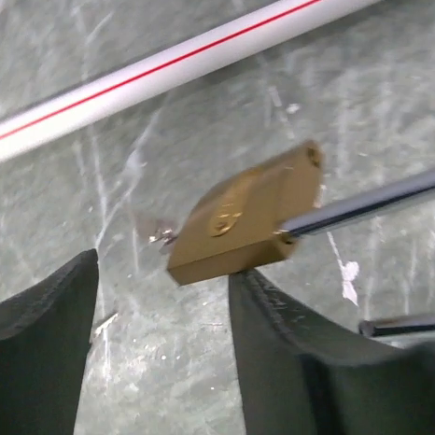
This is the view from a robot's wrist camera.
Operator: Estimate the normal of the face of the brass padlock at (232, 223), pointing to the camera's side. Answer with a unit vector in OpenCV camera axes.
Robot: (-0.56, -0.67, -0.48)
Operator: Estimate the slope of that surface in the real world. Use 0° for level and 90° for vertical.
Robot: 67°
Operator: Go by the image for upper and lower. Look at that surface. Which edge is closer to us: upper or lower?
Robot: The lower edge
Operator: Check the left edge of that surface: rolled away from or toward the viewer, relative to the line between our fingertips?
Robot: Away from the viewer
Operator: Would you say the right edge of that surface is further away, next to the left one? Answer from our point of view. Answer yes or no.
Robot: No
